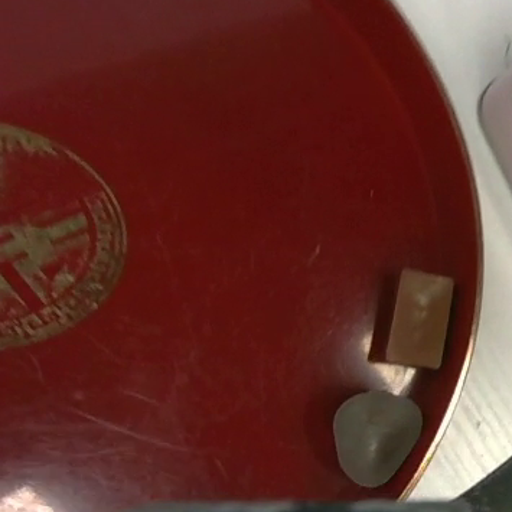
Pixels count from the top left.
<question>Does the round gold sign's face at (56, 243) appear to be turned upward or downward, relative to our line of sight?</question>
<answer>Up</answer>
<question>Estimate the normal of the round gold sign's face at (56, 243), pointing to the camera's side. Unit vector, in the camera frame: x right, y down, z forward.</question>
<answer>(0.05, -0.17, -0.98)</answer>
